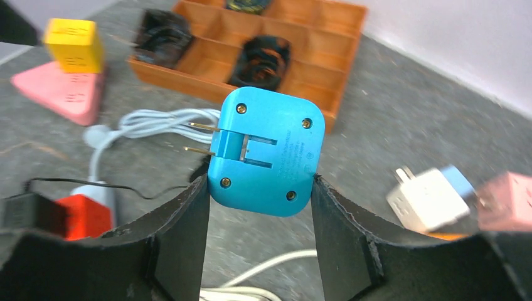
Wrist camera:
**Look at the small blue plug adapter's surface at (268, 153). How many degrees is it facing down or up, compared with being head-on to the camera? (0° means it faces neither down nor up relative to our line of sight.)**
0°

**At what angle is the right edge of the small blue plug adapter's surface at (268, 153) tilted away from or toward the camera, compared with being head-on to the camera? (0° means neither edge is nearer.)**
6° away from the camera

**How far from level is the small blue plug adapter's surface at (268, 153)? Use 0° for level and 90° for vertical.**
29°

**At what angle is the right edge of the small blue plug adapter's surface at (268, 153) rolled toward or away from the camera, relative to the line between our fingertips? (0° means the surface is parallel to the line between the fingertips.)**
5° away from the camera

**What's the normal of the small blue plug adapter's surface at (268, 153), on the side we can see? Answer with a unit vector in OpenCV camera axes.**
(0.10, -0.01, -1.00)

